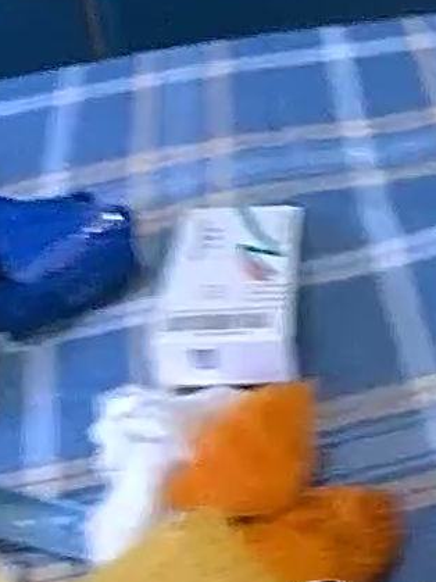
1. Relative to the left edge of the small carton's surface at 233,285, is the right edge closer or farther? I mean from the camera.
closer
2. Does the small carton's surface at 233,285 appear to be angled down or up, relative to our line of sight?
up
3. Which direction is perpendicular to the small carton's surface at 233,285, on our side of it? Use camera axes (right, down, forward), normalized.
[-0.14, -0.83, -0.54]
